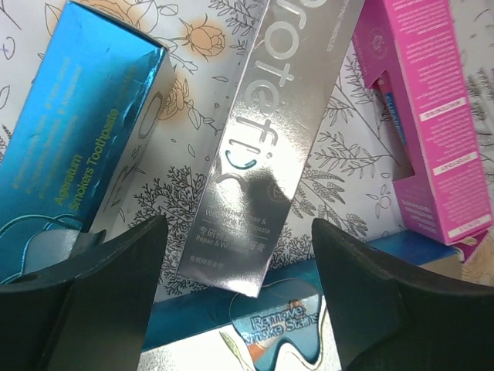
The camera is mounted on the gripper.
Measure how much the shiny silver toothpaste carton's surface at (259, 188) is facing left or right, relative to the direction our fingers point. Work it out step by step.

Normal (right, down, forward): [0.12, 0.08, -0.99]
Fingers: [-0.01, -0.76, 0.65]
Result: Right by 9 deg

